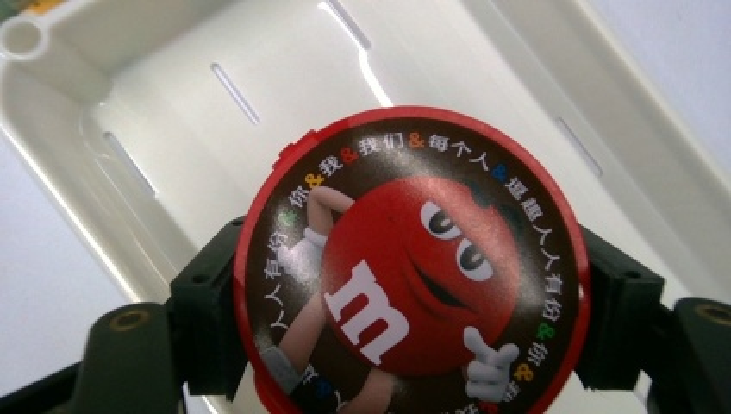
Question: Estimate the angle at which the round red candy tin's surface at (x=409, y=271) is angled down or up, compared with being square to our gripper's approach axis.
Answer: Up by 22 deg

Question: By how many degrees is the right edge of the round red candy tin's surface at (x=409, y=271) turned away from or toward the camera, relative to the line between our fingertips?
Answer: Toward by 2 deg

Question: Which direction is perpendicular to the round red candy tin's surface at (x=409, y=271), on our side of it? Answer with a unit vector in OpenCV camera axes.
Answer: [-0.03, -0.09, -1.00]

